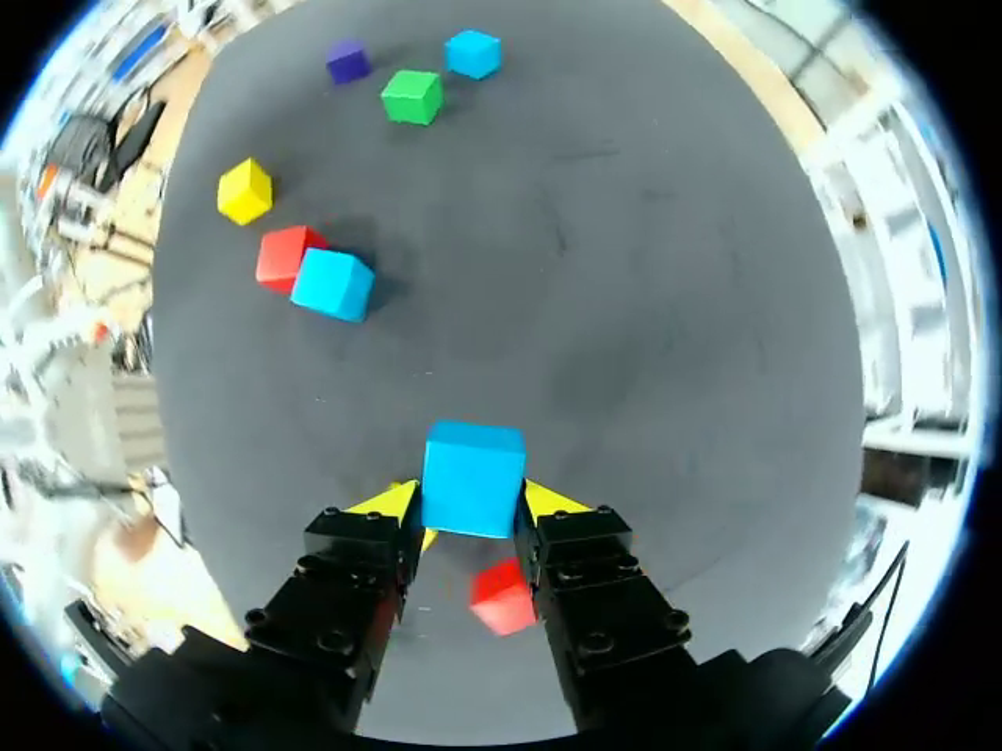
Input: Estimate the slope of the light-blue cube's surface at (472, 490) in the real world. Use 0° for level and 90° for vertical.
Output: 1 deg
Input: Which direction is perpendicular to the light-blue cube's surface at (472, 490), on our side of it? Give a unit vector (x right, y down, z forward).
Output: (0.05, 0.00, -1.00)
